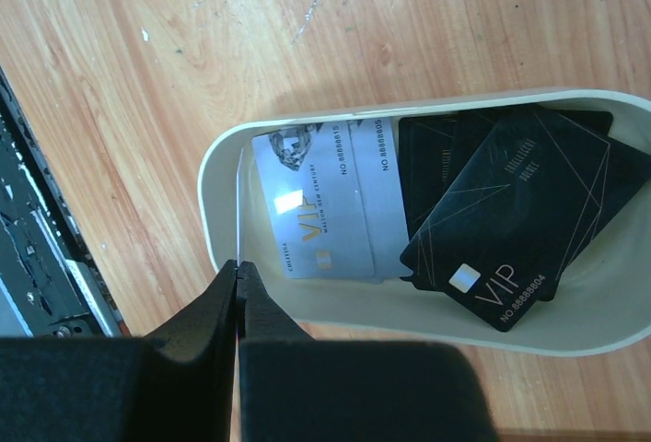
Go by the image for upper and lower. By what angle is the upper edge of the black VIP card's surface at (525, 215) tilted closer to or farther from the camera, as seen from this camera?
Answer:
4° closer
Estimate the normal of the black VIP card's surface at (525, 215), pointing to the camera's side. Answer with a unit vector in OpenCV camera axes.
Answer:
(-0.31, 0.07, -0.95)
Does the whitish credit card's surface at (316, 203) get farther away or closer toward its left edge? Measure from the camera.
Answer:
Farther away
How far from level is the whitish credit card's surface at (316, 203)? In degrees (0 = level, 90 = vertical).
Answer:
1°
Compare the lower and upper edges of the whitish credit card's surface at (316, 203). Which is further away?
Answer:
Lower
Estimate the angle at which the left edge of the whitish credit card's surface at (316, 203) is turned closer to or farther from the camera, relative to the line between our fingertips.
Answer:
25° farther
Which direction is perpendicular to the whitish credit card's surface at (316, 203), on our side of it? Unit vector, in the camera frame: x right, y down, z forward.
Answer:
(-0.28, 0.34, -0.90)
